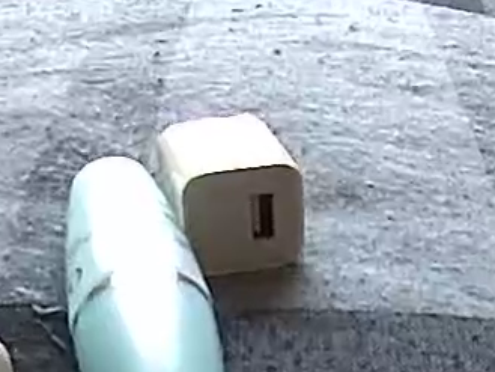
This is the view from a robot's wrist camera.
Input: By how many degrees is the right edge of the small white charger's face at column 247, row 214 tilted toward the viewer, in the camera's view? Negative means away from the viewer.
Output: -17
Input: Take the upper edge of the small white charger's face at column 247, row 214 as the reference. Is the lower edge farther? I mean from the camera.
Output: Yes
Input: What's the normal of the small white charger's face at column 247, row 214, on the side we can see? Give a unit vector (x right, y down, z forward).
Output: x=0.28, y=0.28, z=-0.92
